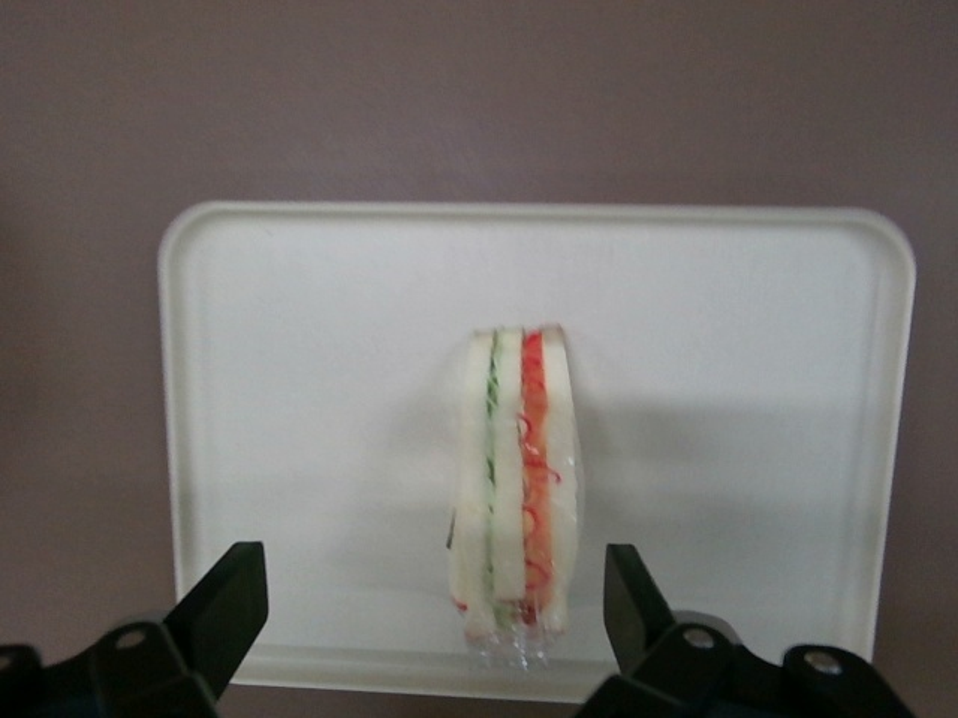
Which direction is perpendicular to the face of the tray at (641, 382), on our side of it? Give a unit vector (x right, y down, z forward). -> x=-0.07, y=0.11, z=-0.99
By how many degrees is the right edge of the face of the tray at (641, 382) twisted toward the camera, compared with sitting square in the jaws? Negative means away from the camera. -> 4
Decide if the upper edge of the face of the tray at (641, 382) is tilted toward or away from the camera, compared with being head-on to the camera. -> toward
